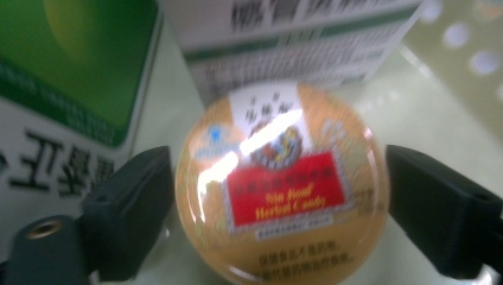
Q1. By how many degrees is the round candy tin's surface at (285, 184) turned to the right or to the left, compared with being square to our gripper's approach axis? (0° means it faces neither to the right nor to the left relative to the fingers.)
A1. 0 degrees.

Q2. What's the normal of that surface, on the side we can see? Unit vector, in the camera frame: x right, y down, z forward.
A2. x=0.00, y=-0.26, z=-0.96

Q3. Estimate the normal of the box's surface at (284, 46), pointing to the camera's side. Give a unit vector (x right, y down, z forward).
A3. x=0.24, y=0.92, z=-0.30

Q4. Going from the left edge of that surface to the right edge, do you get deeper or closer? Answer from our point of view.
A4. Deeper.

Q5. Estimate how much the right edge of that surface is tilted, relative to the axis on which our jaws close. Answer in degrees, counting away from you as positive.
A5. 14

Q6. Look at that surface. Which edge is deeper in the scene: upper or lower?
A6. Lower.

